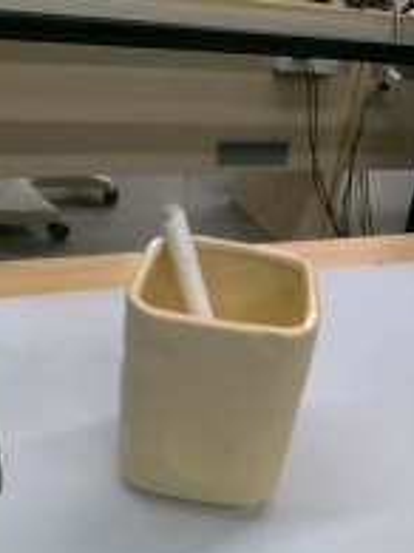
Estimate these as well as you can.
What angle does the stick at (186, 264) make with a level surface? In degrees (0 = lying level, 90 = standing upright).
50 degrees
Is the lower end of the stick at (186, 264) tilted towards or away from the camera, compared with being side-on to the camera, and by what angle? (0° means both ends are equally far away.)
towards the camera by 7 degrees
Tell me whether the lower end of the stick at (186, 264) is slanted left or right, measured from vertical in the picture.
right
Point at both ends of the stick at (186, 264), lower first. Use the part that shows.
(202, 321) and (169, 206)
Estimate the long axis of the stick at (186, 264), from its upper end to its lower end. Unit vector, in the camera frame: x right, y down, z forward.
[0.27, 0.96, -0.09]
